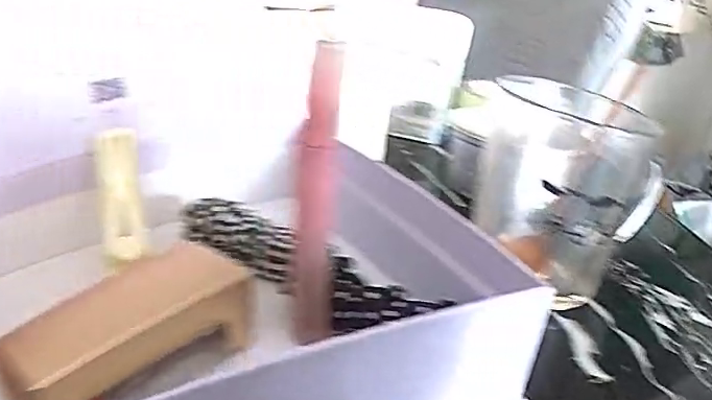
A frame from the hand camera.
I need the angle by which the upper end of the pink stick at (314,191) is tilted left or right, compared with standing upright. 0°
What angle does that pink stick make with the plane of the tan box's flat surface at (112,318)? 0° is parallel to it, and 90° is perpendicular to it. 88°
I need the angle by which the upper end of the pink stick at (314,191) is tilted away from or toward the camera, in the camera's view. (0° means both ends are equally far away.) 25° toward the camera
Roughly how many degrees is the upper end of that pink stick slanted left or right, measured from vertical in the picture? 4° right
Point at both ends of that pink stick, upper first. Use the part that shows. (327,41) and (307,343)
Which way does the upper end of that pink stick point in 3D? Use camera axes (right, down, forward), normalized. x=0.08, y=-0.91, z=-0.40
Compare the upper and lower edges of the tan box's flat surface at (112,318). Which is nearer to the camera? The lower edge
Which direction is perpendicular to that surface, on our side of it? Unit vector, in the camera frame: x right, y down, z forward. x=0.10, y=-0.91, z=-0.41
